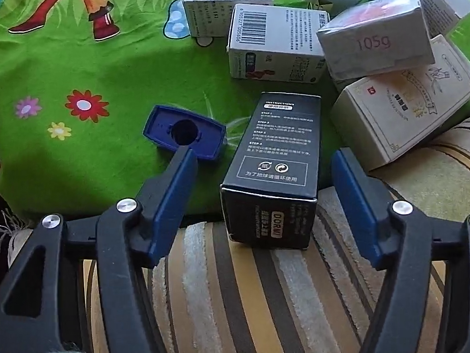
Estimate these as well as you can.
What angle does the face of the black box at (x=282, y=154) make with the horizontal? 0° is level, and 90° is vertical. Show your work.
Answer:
Normal (right, down, forward): (-0.05, -0.68, -0.73)
Up: (-0.04, -0.18, -0.98)
Result: 32°.
